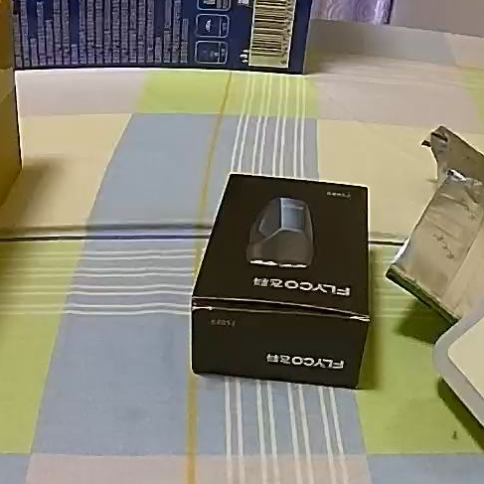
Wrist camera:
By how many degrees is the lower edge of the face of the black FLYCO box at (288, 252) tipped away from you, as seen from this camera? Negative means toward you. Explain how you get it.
Normal (right, down, forward): x=0.04, y=-0.85, z=-0.52
Result: -58

